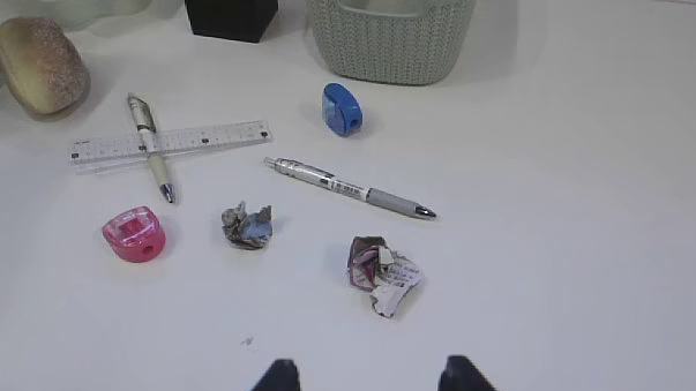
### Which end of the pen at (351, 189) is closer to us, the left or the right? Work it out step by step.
Ends: left (264, 159); right (435, 217)
Axis, right to left (right, down, forward): x=-0.89, y=-0.30, z=0.33
Result: right

